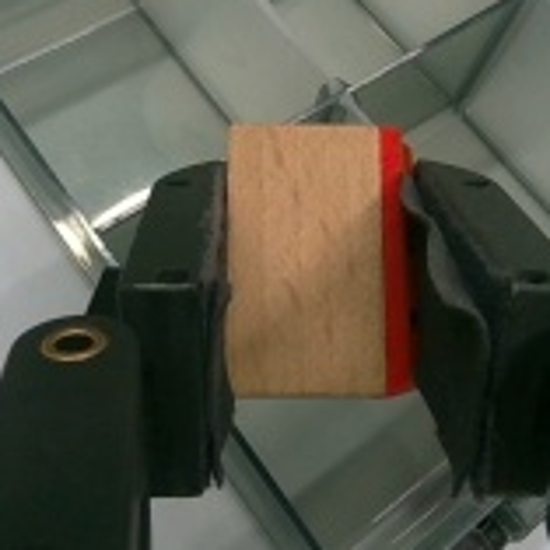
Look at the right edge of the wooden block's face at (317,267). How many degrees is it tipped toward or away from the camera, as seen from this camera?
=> away by 4°
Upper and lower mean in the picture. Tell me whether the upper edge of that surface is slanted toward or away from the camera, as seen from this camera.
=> away
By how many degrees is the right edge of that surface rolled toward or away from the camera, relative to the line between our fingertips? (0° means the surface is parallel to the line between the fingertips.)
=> 0°
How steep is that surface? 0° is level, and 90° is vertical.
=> 14°
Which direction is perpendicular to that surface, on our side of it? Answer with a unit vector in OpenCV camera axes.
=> (0.02, -0.18, -0.98)
